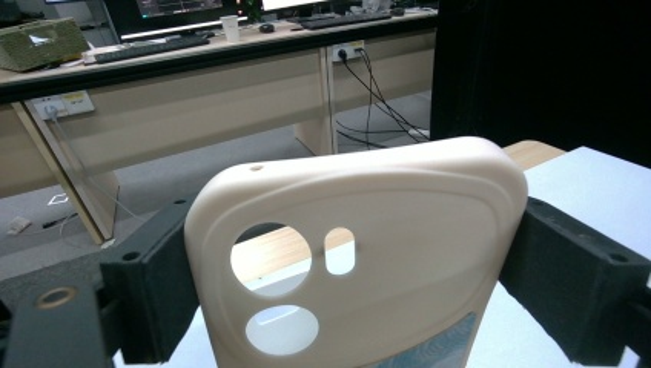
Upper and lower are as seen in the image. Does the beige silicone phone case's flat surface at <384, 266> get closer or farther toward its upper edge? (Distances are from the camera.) Closer.
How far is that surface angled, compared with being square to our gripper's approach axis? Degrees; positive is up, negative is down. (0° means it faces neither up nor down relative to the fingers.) -6
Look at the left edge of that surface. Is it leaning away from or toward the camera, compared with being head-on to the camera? Toward.
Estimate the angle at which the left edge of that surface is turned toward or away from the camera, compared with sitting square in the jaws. 7° toward.
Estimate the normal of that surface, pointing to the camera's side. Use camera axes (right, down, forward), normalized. x=0.13, y=0.39, z=-0.91
